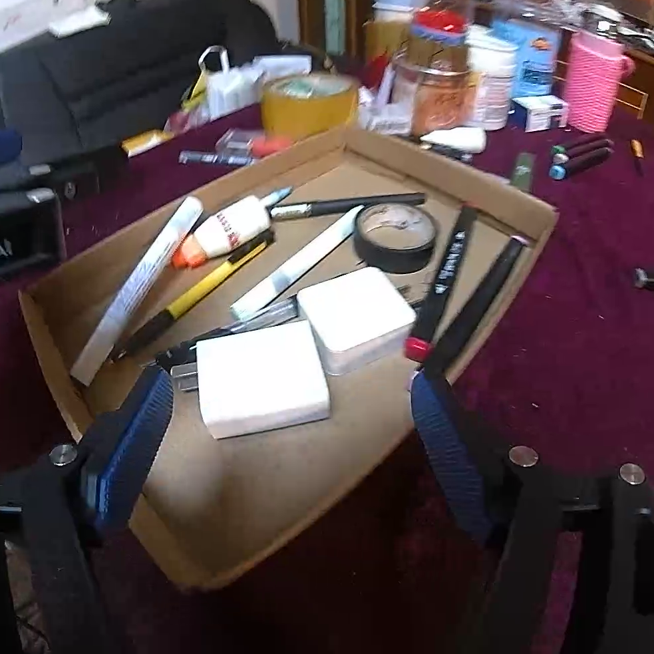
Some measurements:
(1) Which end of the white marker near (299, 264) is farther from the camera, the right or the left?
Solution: right
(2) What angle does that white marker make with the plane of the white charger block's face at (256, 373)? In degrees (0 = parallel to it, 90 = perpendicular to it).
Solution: 2°
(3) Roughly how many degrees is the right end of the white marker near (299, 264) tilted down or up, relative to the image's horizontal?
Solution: up by 39°
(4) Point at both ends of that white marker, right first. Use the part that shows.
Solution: (364, 210) and (234, 317)
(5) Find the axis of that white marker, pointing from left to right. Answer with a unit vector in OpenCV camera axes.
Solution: x=0.62, y=-0.61, z=0.50
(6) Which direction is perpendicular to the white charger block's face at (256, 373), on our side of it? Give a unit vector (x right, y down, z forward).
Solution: x=-0.01, y=-0.60, z=-0.80
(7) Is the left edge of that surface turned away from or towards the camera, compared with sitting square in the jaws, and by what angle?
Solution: away by 5°
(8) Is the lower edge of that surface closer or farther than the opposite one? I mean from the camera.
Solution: closer
